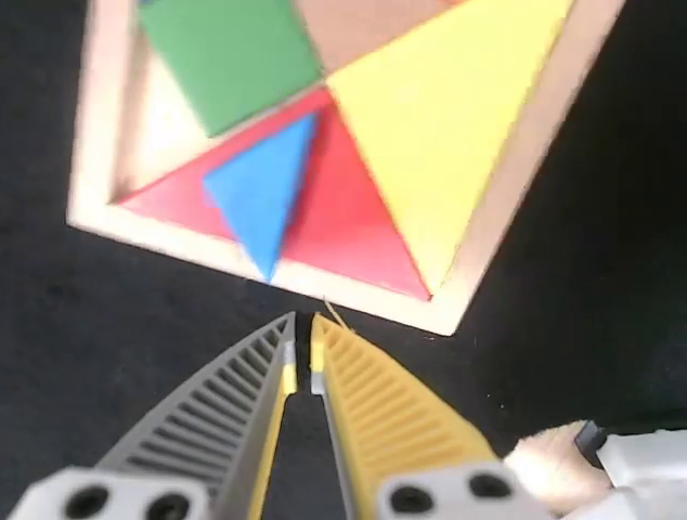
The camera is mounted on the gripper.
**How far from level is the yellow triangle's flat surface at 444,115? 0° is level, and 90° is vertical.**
1 deg

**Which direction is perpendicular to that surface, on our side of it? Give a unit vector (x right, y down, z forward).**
[-0.04, 0.38, -0.92]

